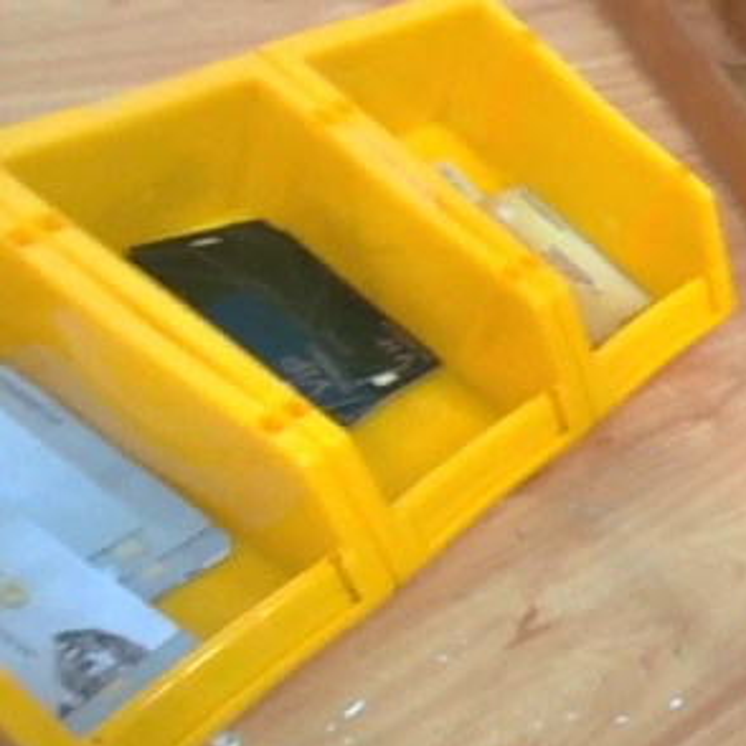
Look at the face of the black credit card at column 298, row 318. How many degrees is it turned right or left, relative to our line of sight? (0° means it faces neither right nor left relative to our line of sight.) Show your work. Normal (right, down, forward): x=0.19, y=-0.58, z=-0.79
Result: 12 degrees right
